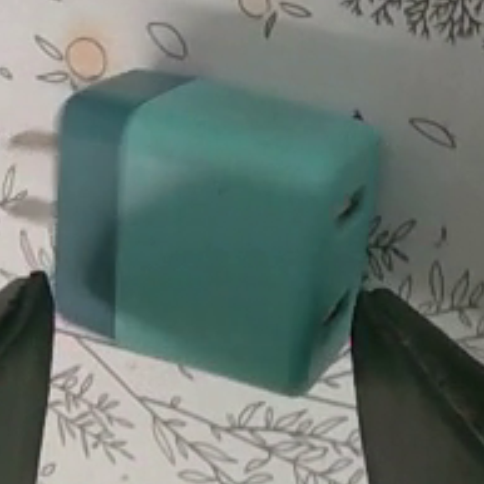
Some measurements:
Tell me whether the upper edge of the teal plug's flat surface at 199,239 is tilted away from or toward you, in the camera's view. toward me
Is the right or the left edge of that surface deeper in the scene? the left edge
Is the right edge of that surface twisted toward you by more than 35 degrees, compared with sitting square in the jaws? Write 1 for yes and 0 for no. 0
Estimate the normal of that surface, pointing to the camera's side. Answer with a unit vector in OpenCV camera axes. [-0.40, 0.34, -0.85]
